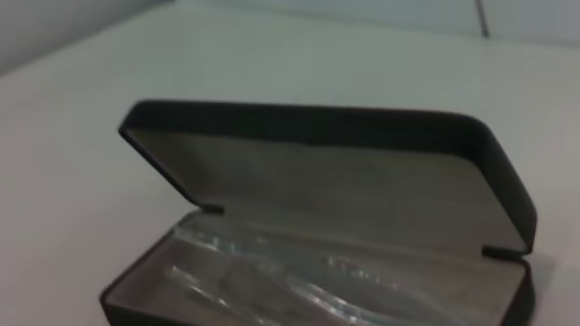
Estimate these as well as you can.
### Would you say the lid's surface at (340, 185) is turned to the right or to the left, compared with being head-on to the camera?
to the left

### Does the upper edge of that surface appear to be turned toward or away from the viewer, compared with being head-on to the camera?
toward the viewer

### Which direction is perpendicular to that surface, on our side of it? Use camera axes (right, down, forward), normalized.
[-0.37, 0.84, -0.39]

